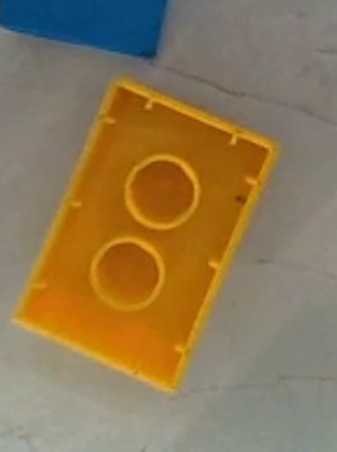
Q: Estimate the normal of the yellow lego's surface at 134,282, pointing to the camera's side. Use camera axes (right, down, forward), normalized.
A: x=-0.04, y=0.08, z=-1.00
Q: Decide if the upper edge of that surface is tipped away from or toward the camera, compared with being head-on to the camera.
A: toward
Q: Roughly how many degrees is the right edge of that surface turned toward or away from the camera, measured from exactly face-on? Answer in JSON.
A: {"direction": "toward", "degrees": 5}
